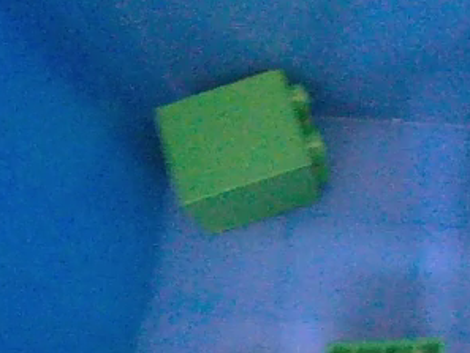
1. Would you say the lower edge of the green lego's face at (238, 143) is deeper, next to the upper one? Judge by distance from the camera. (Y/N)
N
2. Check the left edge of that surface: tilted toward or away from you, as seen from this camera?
Away.
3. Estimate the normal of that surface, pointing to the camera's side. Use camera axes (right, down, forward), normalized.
[-0.20, -0.35, -0.92]
